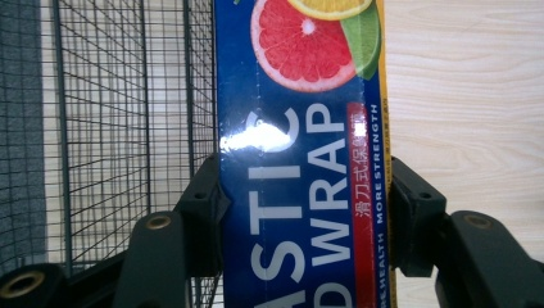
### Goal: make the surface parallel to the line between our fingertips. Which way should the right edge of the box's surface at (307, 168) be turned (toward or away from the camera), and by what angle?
Turn it 3° away from the camera

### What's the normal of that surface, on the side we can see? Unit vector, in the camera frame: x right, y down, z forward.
x=-0.05, y=-0.05, z=-1.00

